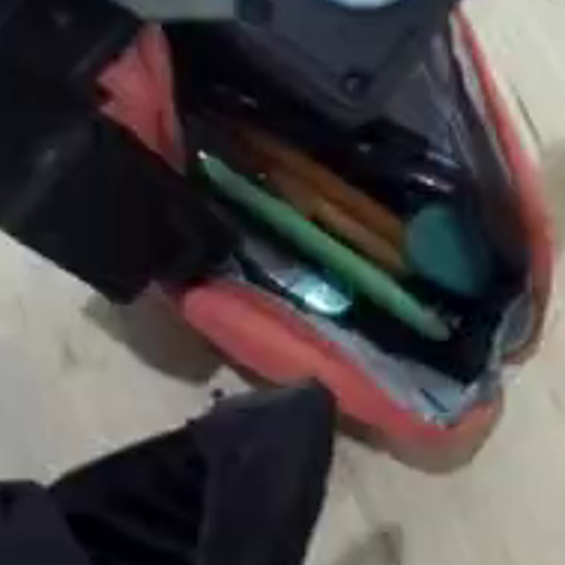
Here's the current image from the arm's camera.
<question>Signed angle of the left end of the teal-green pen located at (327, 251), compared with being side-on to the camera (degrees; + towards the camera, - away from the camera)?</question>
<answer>-5</answer>
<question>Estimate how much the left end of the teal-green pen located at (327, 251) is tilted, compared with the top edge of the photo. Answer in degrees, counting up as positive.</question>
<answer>35</answer>
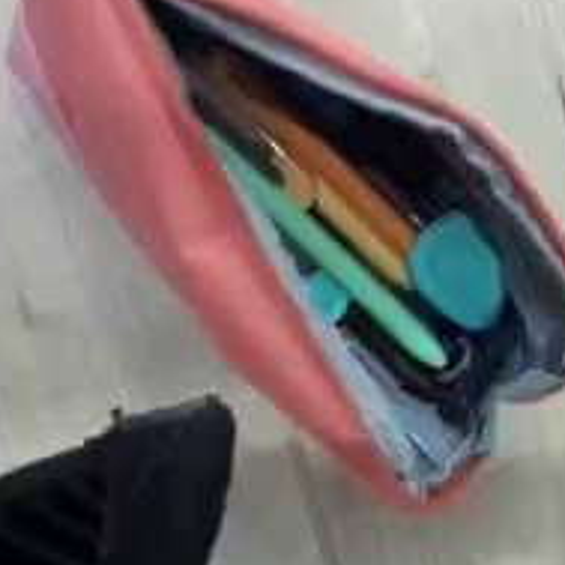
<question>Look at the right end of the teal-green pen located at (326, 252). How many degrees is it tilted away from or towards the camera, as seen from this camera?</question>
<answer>1 degree away from the camera</answer>
